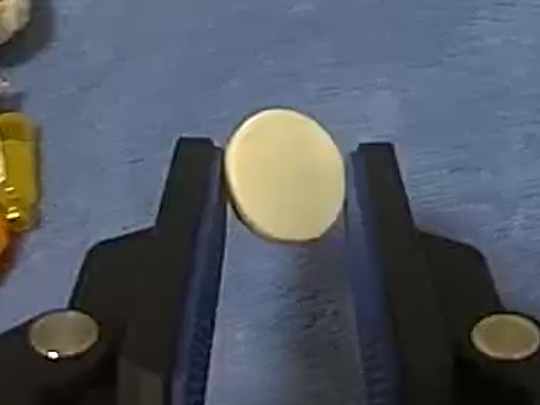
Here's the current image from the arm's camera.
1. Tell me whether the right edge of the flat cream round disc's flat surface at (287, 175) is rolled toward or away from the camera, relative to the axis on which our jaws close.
Away from the camera.
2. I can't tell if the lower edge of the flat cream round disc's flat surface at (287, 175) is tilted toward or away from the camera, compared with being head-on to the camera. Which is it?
Toward the camera.
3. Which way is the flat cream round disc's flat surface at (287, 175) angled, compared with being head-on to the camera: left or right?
Right.
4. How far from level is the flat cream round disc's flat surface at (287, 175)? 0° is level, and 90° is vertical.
31°.
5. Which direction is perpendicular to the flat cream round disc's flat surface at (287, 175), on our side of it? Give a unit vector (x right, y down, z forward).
(0.19, -0.15, -0.97)
